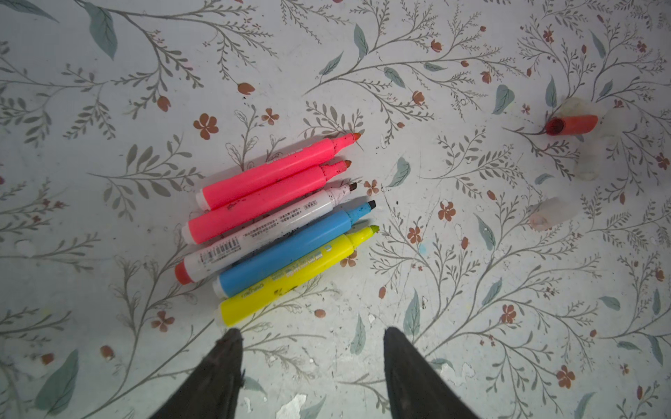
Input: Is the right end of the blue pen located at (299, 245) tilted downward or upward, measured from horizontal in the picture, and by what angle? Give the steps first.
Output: Ends: right (375, 203); left (214, 291)
Result: 29° up
